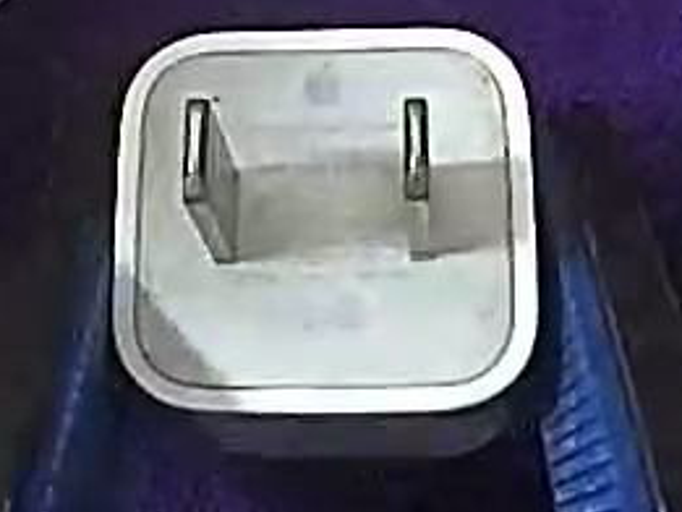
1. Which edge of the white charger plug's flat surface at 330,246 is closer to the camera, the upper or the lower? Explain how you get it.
Normal (right, down, forward): x=-0.11, y=-0.37, z=-0.92
Result: lower
